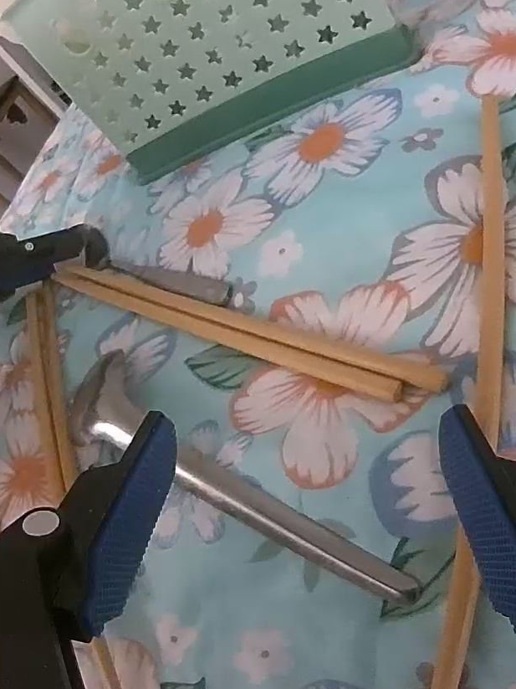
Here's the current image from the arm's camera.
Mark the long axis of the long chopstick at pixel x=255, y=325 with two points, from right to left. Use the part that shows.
x=448, y=383 and x=63, y=263
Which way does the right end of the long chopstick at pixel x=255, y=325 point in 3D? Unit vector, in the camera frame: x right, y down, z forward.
x=0.71, y=0.24, z=-0.66
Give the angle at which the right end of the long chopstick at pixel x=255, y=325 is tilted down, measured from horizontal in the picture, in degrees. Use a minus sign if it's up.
17
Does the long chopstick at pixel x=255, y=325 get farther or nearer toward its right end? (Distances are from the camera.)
Nearer
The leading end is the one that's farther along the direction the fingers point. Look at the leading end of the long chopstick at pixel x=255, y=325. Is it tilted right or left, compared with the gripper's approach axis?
Left
